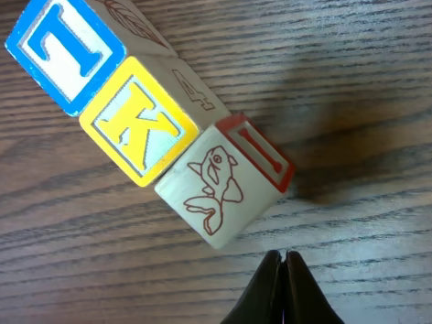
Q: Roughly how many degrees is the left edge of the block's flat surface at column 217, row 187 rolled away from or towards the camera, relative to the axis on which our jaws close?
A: away by 7 deg
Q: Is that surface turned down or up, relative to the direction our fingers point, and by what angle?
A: up by 10 deg
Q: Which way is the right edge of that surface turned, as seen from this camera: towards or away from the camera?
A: towards
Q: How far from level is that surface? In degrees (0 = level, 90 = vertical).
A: 2 deg
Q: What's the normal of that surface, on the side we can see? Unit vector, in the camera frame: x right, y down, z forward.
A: [-0.33, 0.27, -0.91]
